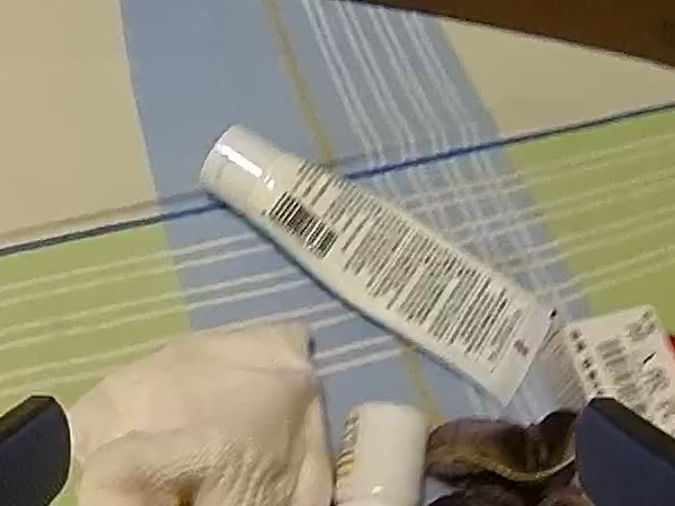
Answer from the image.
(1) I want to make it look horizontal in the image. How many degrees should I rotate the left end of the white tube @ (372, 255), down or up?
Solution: turn it 34° down
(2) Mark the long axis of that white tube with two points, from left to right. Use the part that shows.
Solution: (211, 147) and (533, 363)
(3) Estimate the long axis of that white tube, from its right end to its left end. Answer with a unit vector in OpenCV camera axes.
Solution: x=-0.83, y=-0.56, z=0.02
